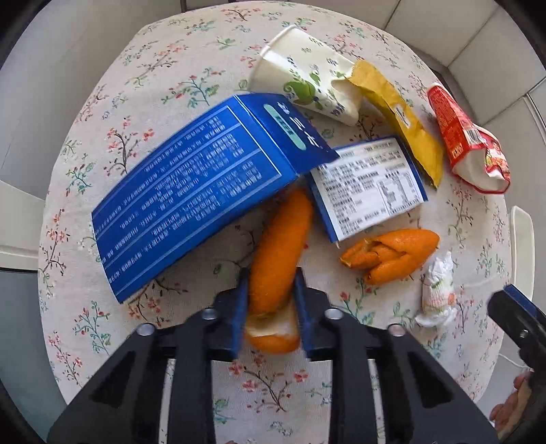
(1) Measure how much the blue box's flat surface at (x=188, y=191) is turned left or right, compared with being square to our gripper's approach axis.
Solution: Left by 2 degrees.
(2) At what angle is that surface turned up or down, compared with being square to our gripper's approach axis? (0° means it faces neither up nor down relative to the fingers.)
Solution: Up by 22 degrees.
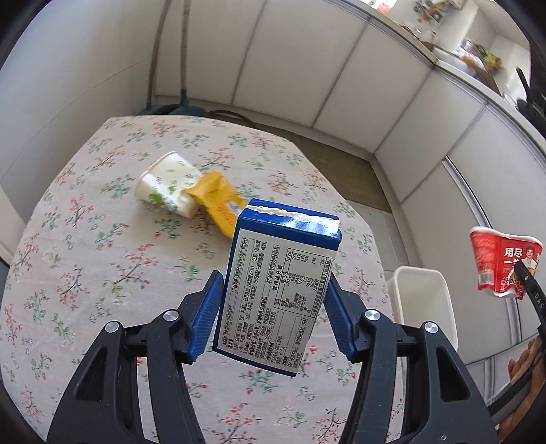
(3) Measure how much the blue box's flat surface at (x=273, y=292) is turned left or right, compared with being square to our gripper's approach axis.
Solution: Left by 13 degrees.
